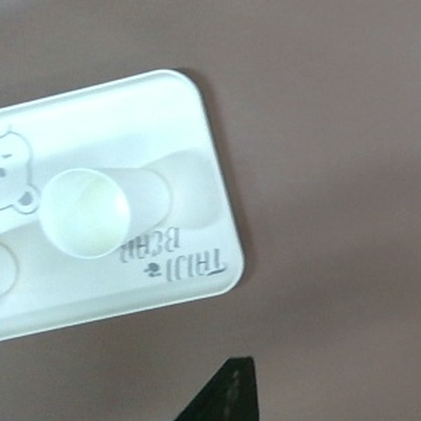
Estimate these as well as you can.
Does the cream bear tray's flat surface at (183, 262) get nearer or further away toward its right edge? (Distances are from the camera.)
nearer
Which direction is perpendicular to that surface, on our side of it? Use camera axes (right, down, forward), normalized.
(-0.46, 0.18, -0.87)
